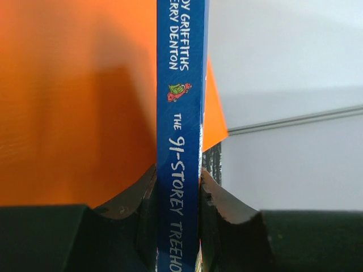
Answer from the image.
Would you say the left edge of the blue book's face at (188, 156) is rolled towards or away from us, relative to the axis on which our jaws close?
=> away
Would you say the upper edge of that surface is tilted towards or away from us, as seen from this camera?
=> towards
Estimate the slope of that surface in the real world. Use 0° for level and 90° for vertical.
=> 68 deg
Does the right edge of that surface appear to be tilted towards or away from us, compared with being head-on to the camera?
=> towards
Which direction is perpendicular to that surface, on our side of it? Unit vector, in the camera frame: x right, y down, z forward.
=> x=-0.20, y=0.14, z=-0.97
